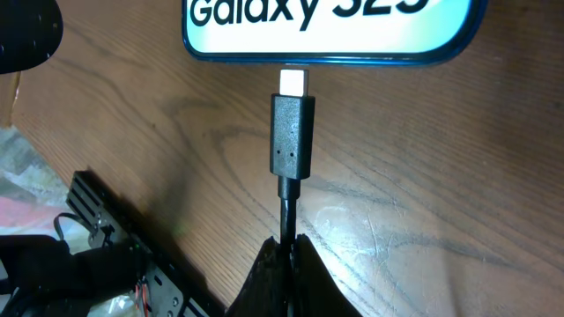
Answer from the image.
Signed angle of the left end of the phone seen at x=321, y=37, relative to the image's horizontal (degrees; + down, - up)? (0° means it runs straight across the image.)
0

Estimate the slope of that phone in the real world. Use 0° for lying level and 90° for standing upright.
6 degrees

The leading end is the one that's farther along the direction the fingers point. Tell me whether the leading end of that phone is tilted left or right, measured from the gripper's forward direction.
Left

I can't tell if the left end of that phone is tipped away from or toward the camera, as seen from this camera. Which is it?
Away

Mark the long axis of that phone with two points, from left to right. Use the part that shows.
x=183, y=37 and x=478, y=38

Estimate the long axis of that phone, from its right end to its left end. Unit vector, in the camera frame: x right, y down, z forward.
[-0.90, -0.17, 0.39]

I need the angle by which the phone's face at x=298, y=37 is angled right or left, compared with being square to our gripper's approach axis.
Left by 26 degrees

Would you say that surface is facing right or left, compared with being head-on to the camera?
Left

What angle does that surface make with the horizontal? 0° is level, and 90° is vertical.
12 degrees

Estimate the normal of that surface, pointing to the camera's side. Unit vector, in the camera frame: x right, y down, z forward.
[-0.42, 0.17, -0.89]

